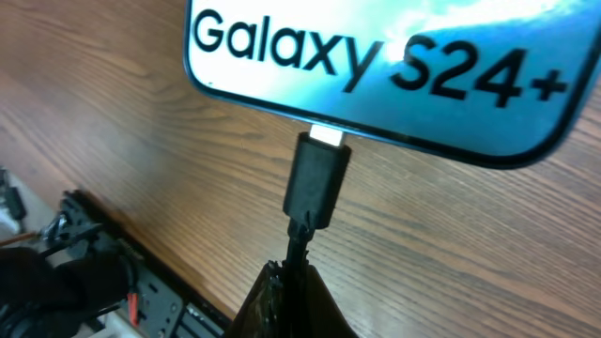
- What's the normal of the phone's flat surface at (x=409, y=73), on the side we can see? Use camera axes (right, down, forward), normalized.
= (-0.40, 0.19, -0.90)
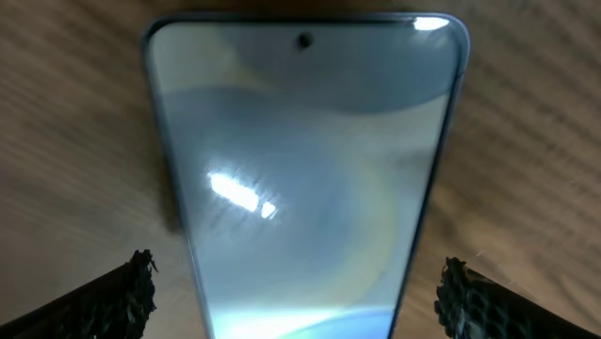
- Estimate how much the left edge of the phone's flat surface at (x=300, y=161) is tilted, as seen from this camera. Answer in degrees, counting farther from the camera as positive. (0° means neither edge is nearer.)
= -2
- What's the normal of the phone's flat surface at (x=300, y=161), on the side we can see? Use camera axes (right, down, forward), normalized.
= (0.04, 0.46, -0.89)
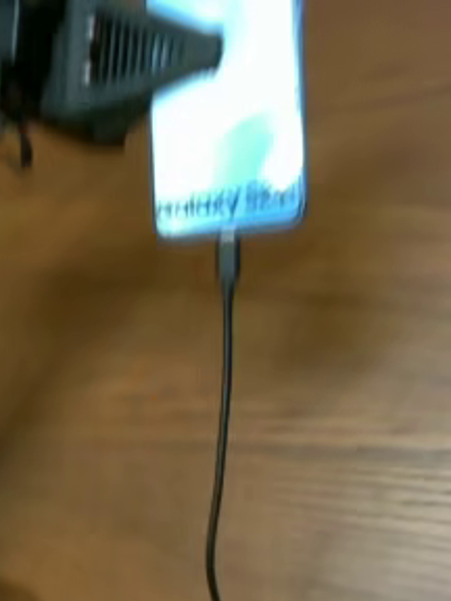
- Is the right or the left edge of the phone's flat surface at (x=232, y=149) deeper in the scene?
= left
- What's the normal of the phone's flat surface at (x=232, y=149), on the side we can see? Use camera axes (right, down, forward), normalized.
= (-0.33, -0.08, -0.94)
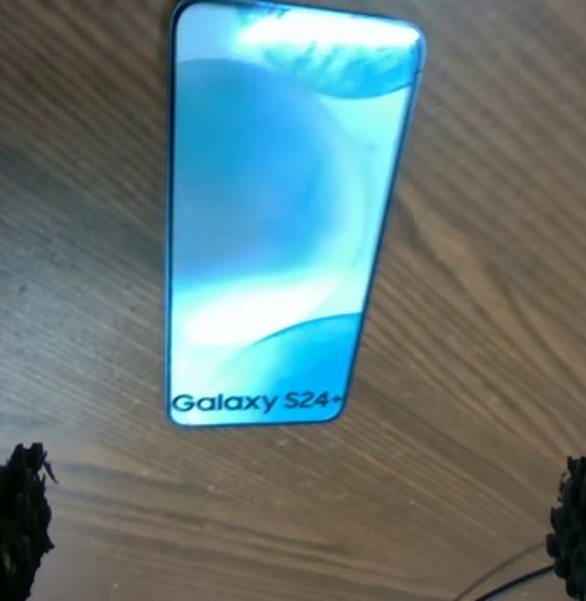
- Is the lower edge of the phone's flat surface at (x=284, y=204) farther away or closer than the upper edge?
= farther away
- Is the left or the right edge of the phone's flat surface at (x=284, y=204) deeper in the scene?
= right
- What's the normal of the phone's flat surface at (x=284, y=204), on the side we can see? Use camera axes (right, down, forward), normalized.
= (0.17, 0.51, -0.84)
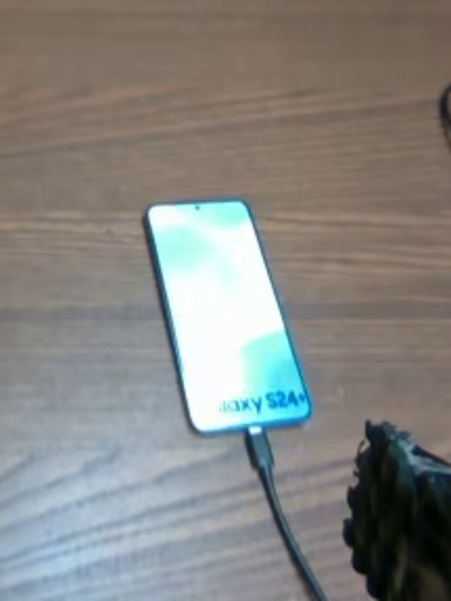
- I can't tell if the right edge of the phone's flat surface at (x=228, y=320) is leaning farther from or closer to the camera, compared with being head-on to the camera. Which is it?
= farther
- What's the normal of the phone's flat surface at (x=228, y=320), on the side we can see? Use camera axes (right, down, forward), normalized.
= (0.29, -0.42, -0.86)
